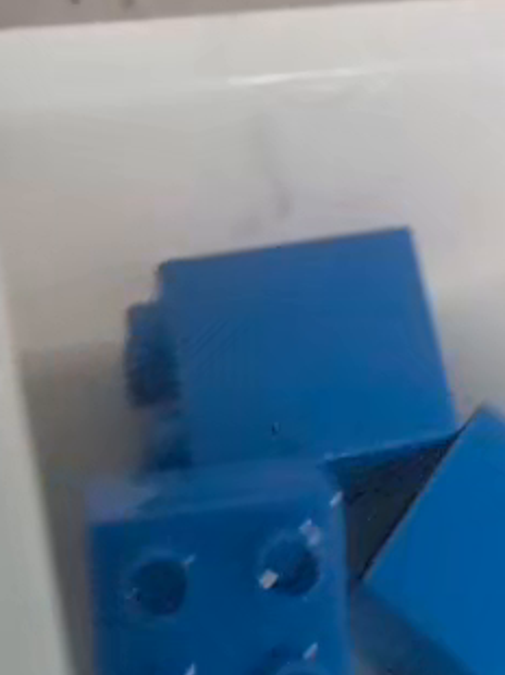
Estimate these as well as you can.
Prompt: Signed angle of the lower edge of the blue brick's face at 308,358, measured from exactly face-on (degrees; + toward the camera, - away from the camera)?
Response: 20

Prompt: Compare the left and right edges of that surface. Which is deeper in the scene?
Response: the right edge

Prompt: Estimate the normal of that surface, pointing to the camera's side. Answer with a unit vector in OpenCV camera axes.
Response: (0.12, -0.35, -0.93)

